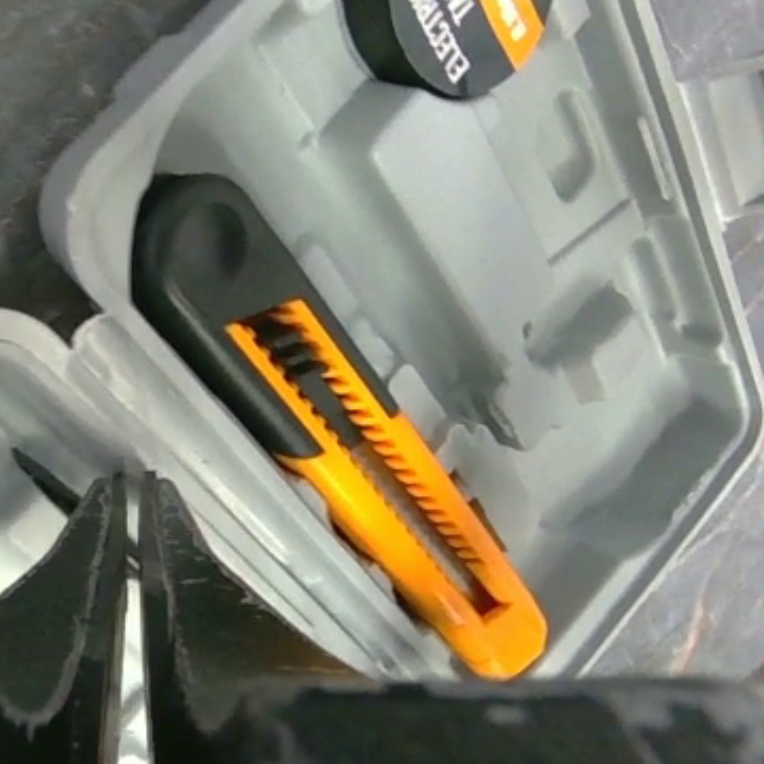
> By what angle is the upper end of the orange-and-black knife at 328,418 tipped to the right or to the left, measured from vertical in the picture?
38 degrees left
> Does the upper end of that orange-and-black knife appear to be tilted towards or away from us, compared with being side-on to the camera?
Towards
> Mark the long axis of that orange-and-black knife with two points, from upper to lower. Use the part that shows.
147,189 and 526,668
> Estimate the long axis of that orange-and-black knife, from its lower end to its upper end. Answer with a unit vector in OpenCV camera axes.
x=-0.42, y=-0.61, z=-0.68
